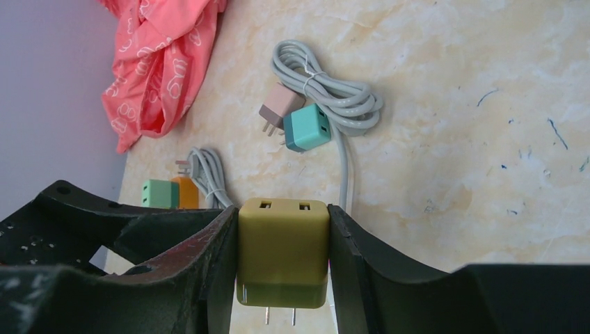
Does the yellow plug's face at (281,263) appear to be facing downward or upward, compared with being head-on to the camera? down
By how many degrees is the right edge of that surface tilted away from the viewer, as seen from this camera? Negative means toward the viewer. -4
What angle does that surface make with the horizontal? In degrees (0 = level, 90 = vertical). 44 degrees
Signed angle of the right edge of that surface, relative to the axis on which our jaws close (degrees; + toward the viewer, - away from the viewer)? 1
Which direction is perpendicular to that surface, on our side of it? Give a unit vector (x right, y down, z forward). [-0.02, 0.19, -0.98]
